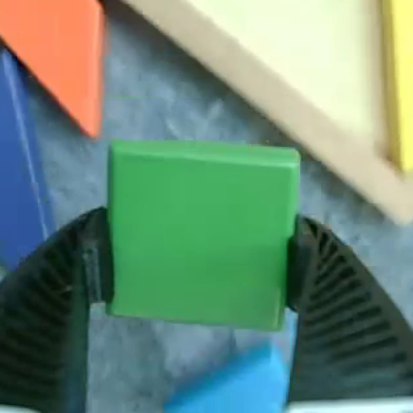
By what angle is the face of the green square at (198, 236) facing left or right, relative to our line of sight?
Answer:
left by 4°
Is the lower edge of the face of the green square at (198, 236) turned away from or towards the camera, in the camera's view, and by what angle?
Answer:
away by 22°
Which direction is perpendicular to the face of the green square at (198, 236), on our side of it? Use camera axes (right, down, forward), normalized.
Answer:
[-0.05, 0.33, -0.94]
